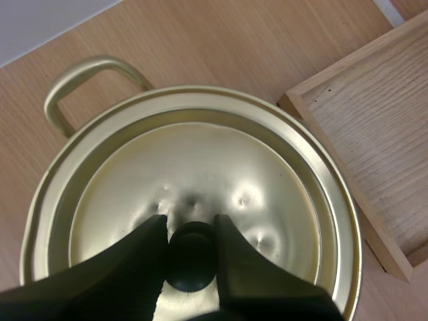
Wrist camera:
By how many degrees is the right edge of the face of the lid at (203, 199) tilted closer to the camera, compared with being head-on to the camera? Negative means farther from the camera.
3
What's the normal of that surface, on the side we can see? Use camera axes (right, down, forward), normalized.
(-0.01, -0.09, -1.00)
